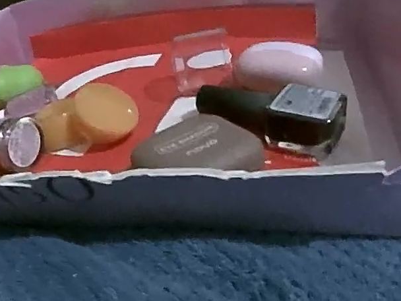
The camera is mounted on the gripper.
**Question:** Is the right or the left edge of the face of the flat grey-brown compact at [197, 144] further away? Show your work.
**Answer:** Normal (right, down, forward): (-0.15, -0.83, -0.53)
Result: The left edge.

